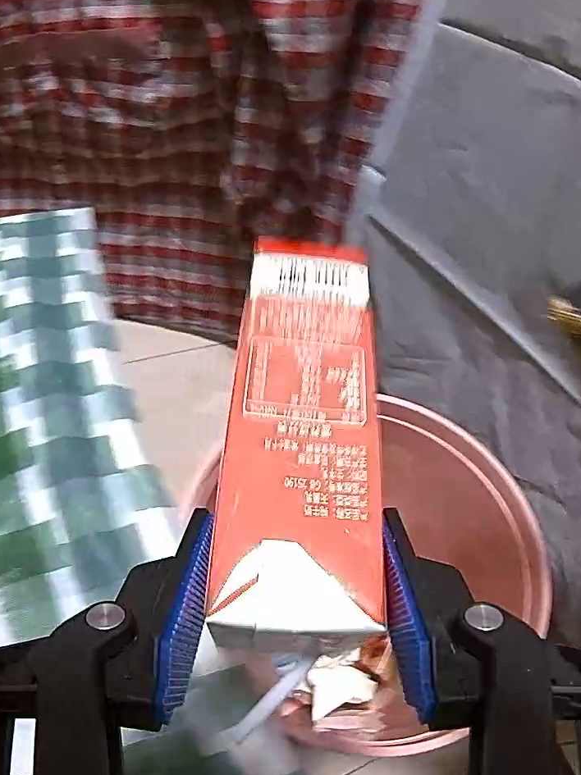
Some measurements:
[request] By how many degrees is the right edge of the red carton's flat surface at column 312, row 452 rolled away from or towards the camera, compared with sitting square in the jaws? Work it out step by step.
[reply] Normal (right, down, forward): (0.04, -0.53, -0.84)
Line between the fingertips: (1.00, 0.01, 0.00)
Result: Away by 2°
